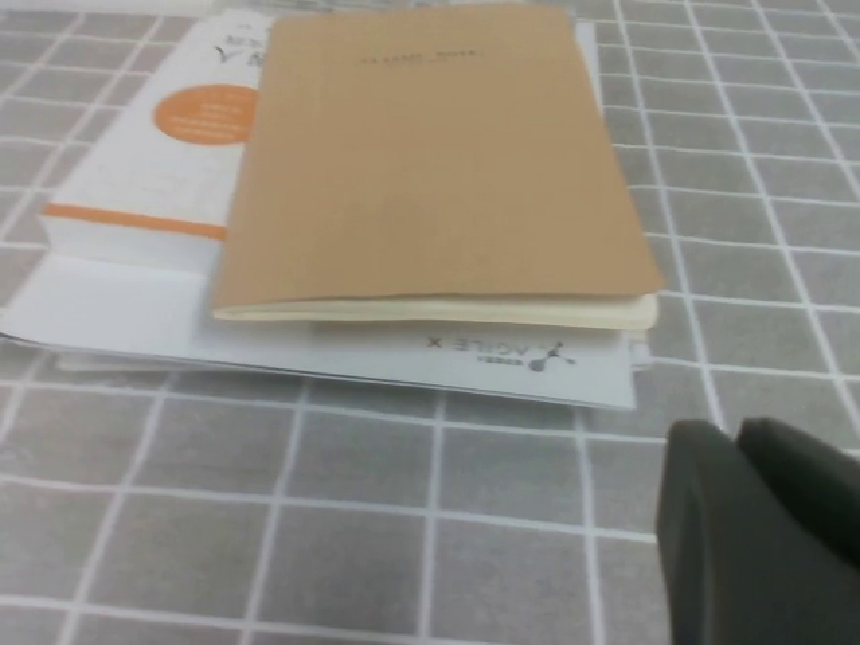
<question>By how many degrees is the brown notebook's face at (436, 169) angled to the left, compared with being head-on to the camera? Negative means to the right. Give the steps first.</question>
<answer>Normal (right, down, forward): (-0.04, -0.70, -0.71)
Result: 4</answer>
